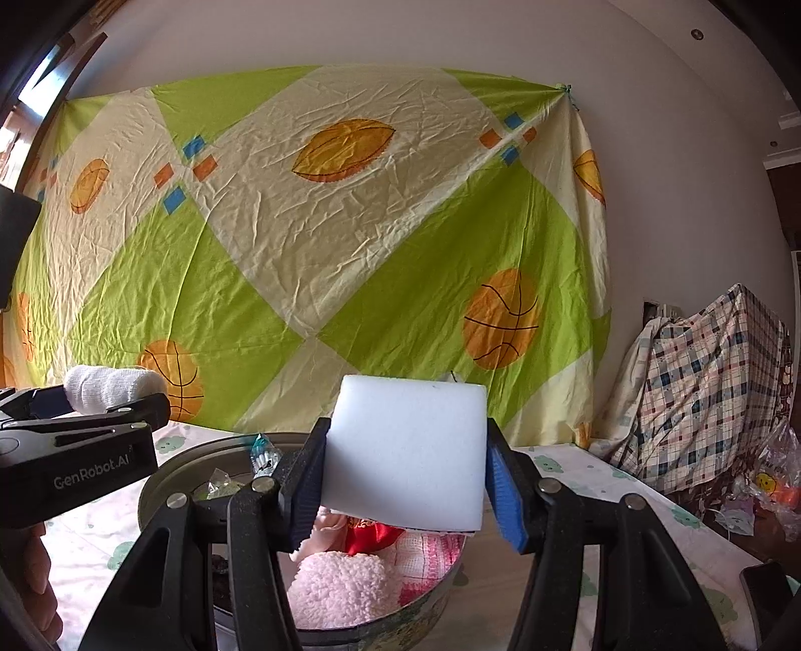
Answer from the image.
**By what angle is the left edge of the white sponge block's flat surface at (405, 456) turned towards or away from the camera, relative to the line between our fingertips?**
6 degrees away from the camera

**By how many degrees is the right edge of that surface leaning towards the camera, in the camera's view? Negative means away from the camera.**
6

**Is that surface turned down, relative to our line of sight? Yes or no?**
No

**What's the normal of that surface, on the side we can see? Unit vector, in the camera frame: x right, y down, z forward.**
[-0.11, -0.60, -0.79]

